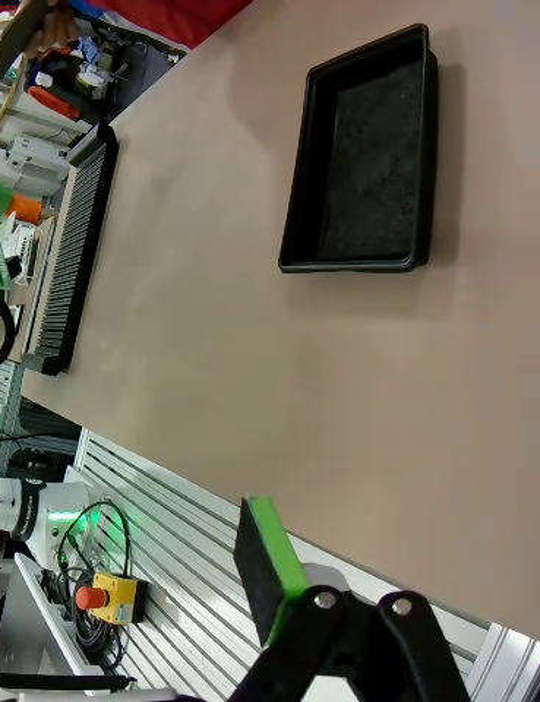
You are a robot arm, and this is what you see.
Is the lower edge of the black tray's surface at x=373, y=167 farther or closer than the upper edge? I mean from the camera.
closer
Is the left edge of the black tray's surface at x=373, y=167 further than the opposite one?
yes
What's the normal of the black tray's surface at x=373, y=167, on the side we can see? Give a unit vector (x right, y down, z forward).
x=-0.77, y=-0.22, z=-0.59
